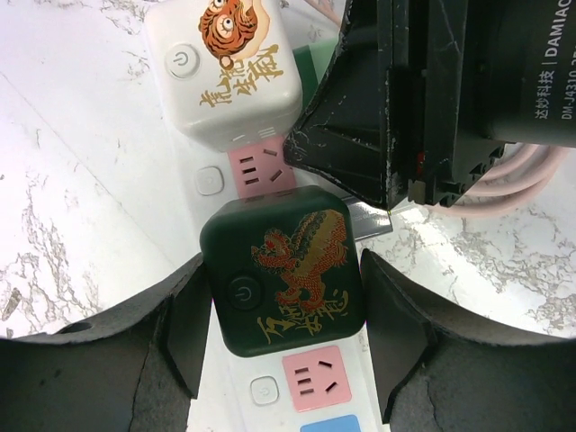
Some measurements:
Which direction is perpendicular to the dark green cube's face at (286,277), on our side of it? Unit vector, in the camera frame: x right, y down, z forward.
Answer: [0.03, 0.12, -0.99]
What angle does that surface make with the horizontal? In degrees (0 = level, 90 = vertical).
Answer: 10°
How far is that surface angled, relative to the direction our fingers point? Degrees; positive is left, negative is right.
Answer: -3
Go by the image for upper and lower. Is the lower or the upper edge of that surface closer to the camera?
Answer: the upper edge
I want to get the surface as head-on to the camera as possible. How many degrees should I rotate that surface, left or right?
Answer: turn it left by 1°
